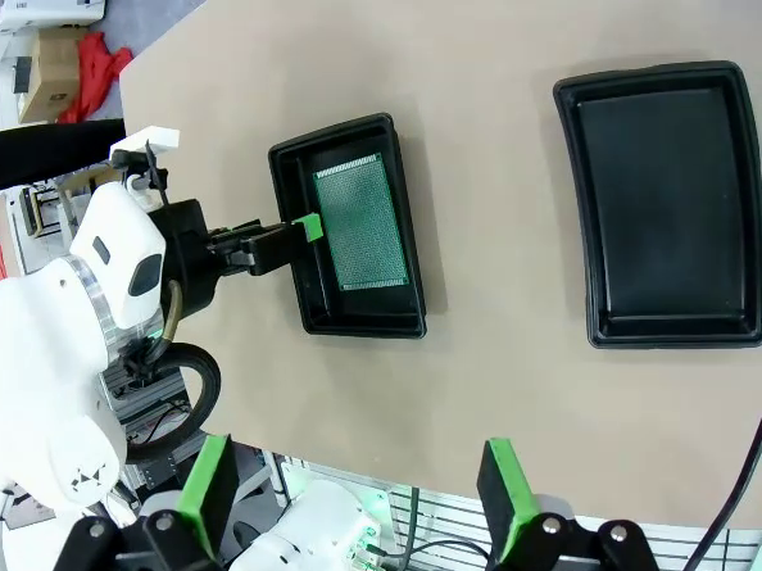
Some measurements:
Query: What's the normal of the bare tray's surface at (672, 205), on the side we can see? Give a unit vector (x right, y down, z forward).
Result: [-0.51, 0.25, -0.82]
